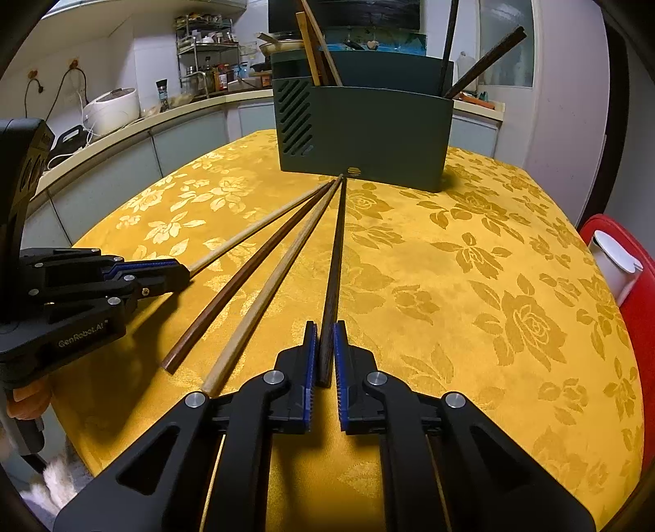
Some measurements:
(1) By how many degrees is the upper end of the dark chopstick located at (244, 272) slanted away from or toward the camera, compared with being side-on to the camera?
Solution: 42 degrees away
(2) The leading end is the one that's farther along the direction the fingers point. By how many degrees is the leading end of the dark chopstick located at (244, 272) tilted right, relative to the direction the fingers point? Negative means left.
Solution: 25
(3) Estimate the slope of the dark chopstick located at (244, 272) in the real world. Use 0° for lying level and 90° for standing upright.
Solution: 1 degree
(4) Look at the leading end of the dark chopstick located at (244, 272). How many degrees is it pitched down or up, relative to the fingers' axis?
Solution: 27 degrees up
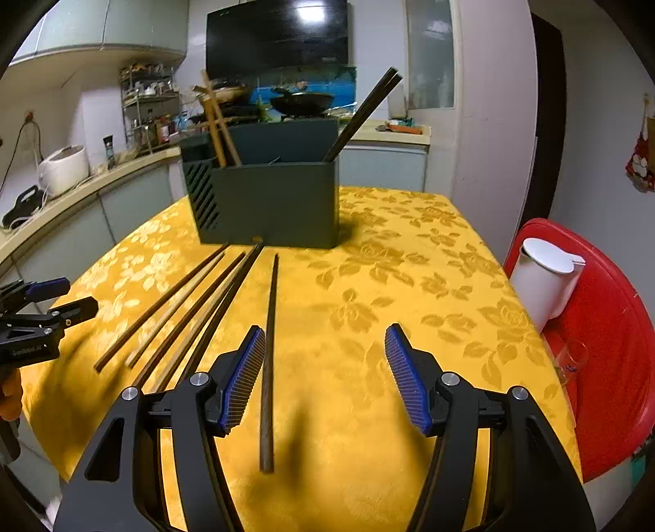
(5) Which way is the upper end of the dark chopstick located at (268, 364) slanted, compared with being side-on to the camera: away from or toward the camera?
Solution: away
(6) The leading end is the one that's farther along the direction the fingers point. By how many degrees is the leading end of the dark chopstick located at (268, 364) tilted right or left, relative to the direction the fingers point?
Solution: 6 degrees left
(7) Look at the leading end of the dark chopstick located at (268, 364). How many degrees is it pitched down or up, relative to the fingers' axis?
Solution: 19 degrees up
